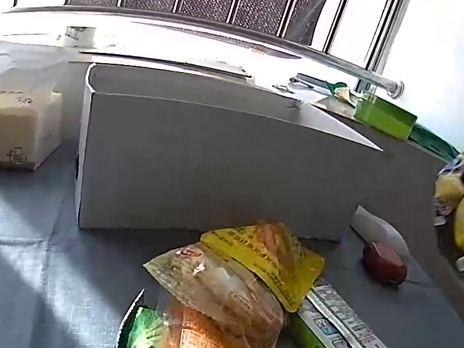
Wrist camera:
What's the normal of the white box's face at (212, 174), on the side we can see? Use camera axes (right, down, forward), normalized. (0.35, 0.41, -0.85)
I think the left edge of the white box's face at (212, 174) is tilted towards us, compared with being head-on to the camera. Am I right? Yes.
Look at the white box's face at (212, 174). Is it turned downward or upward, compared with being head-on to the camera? Downward.
